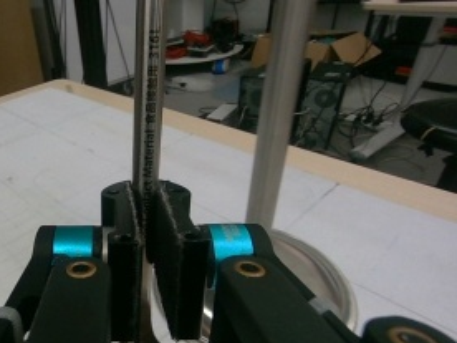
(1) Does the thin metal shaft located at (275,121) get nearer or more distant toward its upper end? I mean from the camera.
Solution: Nearer.
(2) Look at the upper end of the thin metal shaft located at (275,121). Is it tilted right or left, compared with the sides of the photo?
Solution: Right.
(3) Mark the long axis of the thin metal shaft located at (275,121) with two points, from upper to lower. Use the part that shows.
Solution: (294,1) and (258,226)
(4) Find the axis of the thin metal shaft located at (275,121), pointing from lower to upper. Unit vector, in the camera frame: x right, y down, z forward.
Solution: [0.07, -0.86, -0.51]
